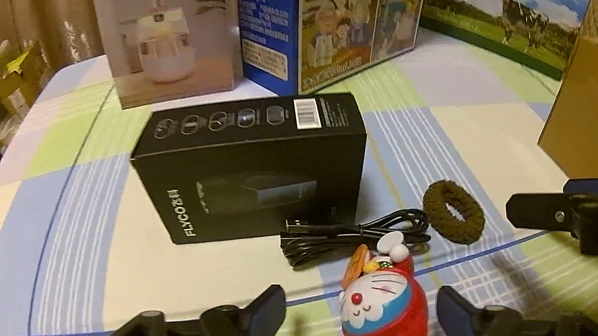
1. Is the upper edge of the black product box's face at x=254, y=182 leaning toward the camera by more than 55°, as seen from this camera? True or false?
False
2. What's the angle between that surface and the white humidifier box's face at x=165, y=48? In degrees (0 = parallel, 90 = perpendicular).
4°
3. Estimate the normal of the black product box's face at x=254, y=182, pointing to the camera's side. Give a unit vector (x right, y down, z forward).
(0.10, 0.64, -0.76)
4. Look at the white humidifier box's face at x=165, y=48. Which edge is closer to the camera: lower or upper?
The upper edge
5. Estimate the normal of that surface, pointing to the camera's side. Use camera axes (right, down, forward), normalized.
(0.15, 0.67, -0.73)
